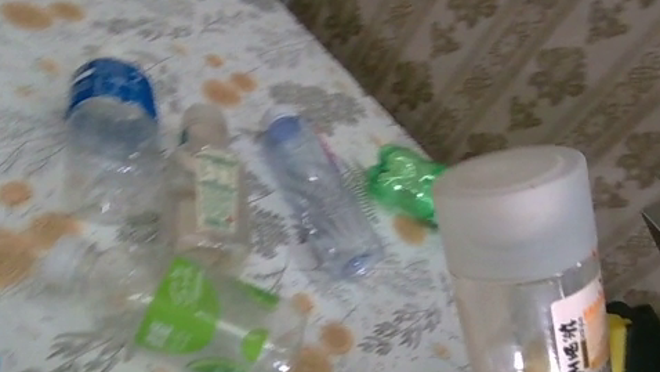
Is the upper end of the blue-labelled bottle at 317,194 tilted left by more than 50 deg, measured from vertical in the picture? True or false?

False

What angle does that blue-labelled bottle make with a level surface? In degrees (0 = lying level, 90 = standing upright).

3 deg

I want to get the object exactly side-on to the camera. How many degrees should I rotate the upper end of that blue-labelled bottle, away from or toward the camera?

Turn it toward the camera by 28 deg

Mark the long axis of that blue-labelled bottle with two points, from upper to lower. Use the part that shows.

272,108 and 360,276

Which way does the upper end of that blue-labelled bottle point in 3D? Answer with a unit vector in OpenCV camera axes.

x=-0.42, y=-0.78, z=0.45

